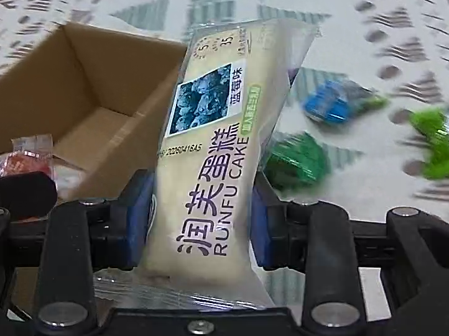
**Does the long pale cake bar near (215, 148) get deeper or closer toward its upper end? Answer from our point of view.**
Deeper

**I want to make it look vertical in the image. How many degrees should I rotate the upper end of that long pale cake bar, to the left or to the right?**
Turn it 15 degrees left

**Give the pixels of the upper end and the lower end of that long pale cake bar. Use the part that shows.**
(250, 10) and (179, 284)

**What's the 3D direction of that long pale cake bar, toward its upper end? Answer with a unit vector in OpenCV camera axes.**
(0.21, -0.87, 0.44)

